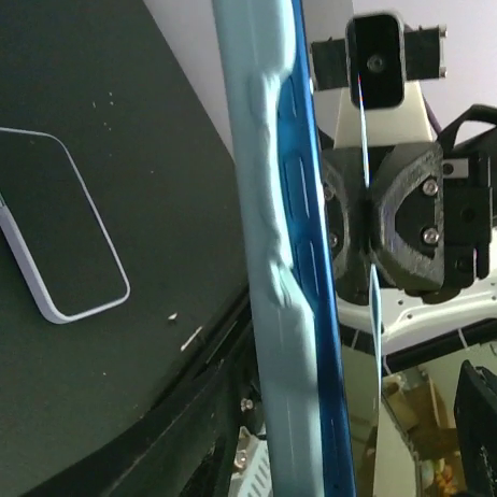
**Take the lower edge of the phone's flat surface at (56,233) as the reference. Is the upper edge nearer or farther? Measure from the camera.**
farther

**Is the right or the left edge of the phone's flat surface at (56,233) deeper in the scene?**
right

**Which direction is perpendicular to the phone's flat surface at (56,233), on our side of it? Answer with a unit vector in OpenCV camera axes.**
[0.81, -0.38, -0.45]

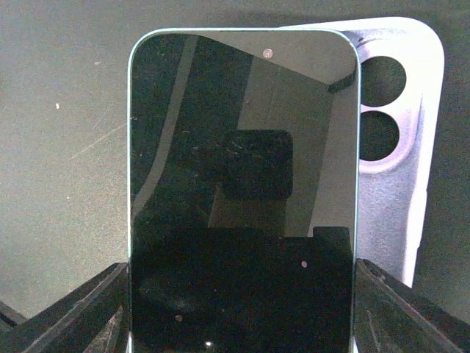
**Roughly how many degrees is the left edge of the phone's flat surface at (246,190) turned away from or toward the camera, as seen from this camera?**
1 deg away

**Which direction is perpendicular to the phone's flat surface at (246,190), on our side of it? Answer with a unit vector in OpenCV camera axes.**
[-0.05, 0.00, -1.00]

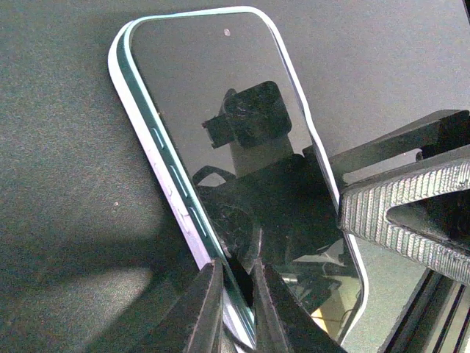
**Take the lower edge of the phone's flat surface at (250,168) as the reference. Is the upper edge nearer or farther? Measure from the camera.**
farther

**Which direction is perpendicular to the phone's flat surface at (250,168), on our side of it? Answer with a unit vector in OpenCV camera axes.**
[0.61, -0.15, -0.78]

